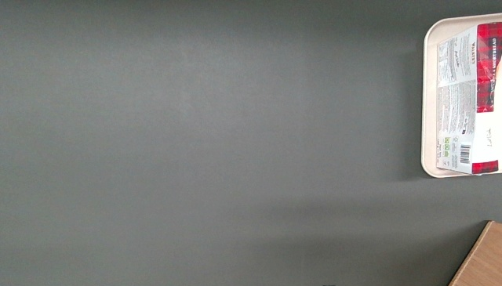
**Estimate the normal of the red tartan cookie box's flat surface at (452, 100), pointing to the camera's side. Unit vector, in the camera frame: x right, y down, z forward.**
x=-0.99, y=0.10, z=0.04

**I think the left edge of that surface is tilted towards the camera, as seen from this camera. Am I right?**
no

